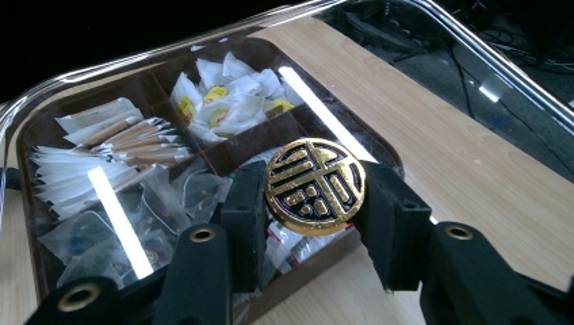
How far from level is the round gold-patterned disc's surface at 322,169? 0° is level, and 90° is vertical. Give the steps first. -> Normal (right, down, forward): (-0.12, -0.54, -0.83)
Up: (-0.01, -0.59, -0.80)
Result: 7°.
